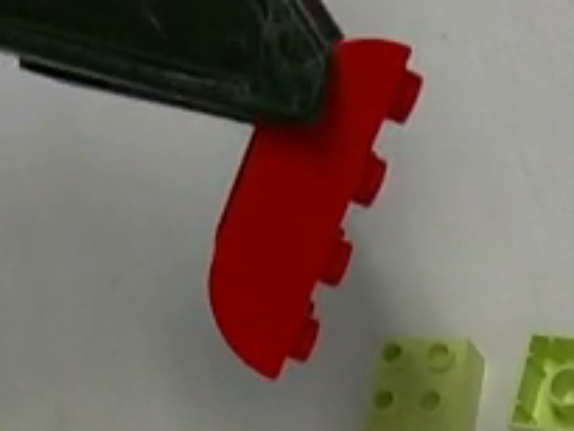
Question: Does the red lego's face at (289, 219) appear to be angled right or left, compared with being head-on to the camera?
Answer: Left.

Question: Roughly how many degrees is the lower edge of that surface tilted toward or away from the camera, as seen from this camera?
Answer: 0°.

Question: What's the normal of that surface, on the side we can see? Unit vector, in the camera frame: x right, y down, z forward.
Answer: (-0.19, 0.01, -0.98)

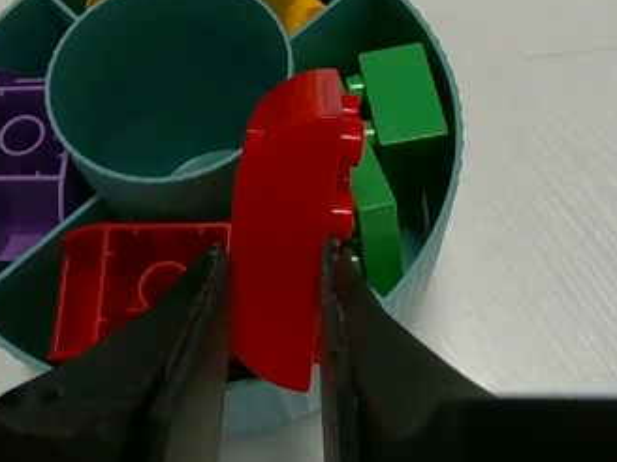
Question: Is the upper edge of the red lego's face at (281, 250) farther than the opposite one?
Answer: No.

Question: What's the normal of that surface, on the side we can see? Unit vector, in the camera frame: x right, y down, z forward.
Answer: (0.00, 0.41, -0.91)

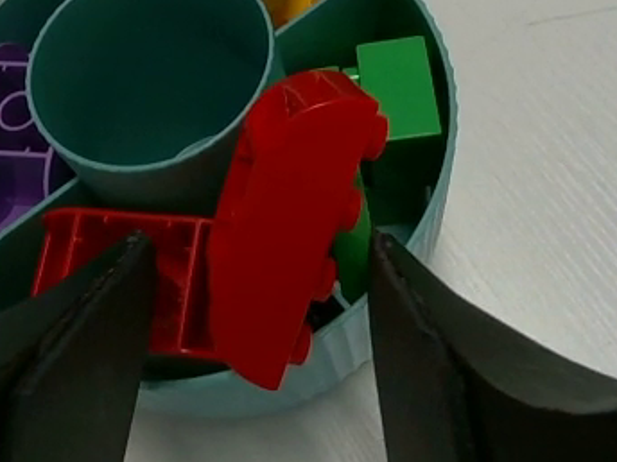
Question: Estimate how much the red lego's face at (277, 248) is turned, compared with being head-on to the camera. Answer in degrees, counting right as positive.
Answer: 2

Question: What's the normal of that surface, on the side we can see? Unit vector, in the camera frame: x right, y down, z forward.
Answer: (0.08, 0.34, -0.94)

